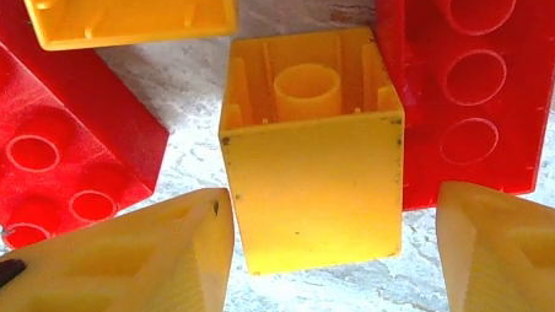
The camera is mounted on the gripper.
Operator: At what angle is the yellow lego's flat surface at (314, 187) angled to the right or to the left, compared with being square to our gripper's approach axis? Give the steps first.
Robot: Normal (right, down, forward): (0.02, 0.67, -0.75)
Fingers: (0.09, -0.65, 0.76)
Result: 6 degrees right.
